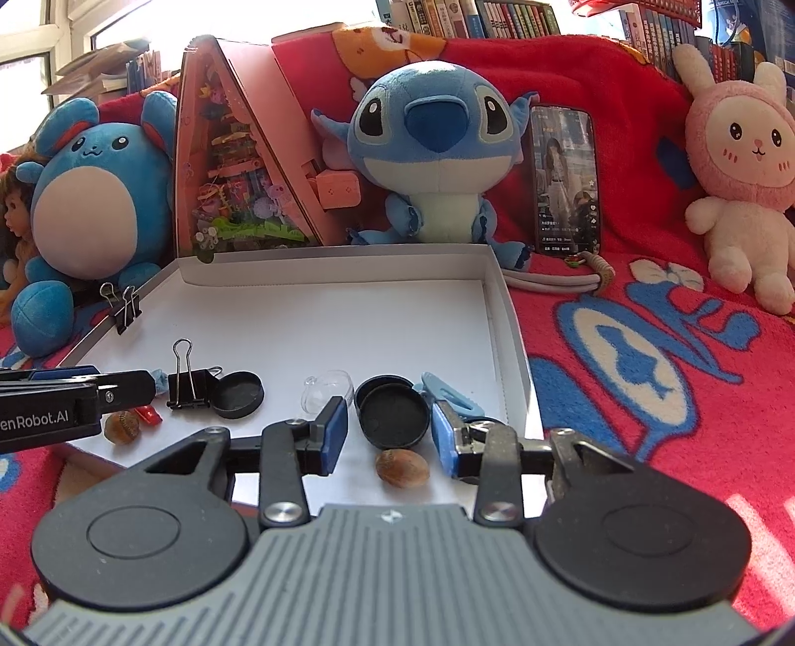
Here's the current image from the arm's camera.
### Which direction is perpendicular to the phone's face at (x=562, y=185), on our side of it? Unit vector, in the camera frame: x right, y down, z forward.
[-0.07, 0.22, -0.97]

